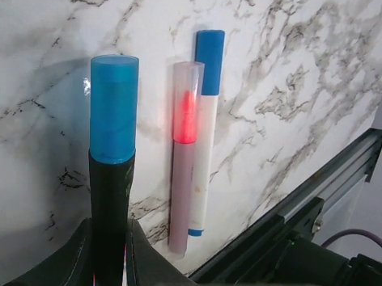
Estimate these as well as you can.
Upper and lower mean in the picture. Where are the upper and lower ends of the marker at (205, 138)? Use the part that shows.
(215, 30) and (195, 236)
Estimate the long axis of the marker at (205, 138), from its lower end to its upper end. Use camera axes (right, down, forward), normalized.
[0.06, -0.93, -0.36]
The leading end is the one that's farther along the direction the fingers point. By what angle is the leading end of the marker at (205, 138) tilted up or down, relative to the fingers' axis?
up by 69°
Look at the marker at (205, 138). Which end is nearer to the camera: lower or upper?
the upper end
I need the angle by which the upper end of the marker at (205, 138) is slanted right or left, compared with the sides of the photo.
right by 5°
